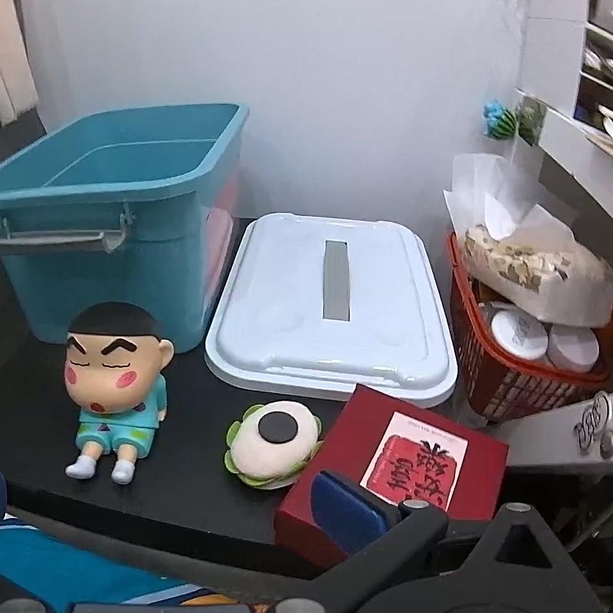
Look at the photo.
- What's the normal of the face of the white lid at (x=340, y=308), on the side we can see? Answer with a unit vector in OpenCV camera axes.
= (0.06, -0.82, -0.57)
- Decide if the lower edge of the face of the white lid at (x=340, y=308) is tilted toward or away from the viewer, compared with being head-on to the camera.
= Toward.
